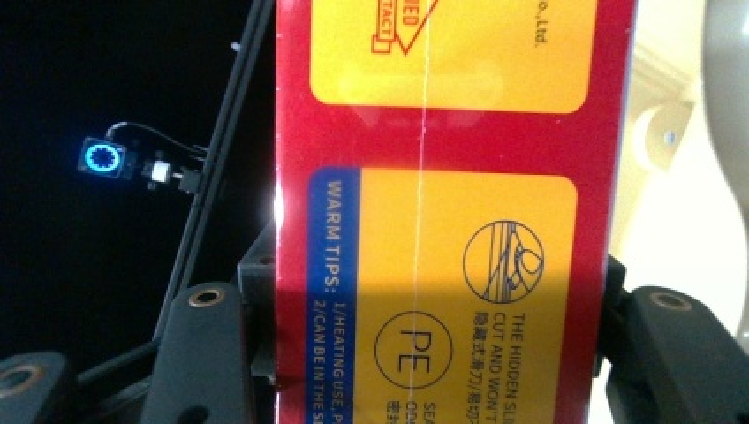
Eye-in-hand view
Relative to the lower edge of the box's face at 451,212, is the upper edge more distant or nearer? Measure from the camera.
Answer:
nearer
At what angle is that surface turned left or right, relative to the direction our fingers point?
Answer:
left by 2 degrees
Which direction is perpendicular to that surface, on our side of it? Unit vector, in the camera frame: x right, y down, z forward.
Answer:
(-0.03, 0.16, -0.99)
